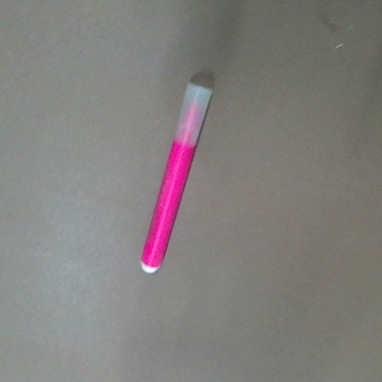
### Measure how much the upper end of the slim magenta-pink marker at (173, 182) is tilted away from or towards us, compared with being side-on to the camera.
16° towards

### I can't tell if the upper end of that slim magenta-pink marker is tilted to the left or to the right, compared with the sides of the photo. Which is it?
right

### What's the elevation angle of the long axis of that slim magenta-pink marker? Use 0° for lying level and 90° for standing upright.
2°

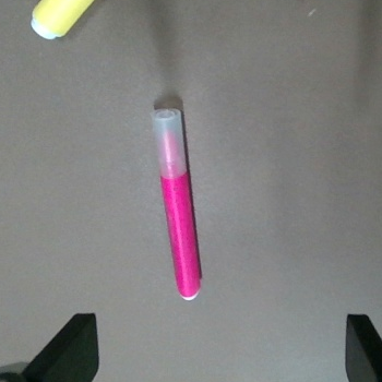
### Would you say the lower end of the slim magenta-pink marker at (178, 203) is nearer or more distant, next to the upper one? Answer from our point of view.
more distant

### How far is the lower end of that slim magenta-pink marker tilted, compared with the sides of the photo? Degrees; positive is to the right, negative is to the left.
8

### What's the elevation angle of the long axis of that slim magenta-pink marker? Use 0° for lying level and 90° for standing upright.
1°

